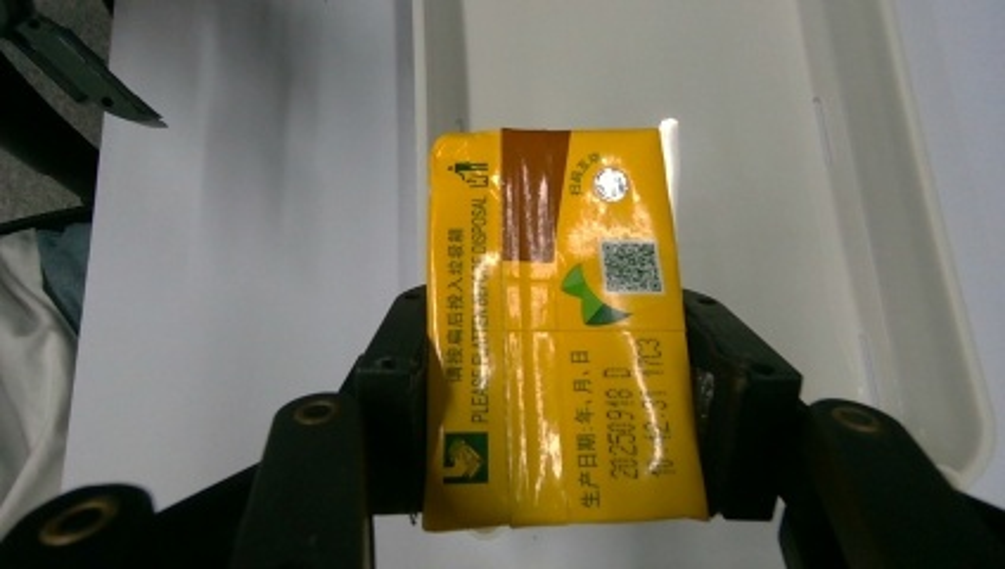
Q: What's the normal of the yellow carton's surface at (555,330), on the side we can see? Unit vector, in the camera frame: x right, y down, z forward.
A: x=-0.02, y=-0.24, z=-0.97
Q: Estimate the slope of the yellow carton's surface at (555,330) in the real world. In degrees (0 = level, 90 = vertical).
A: 2 degrees
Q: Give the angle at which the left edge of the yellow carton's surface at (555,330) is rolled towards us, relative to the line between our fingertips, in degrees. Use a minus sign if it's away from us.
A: -2
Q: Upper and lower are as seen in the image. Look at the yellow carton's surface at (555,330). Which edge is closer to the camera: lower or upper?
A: lower
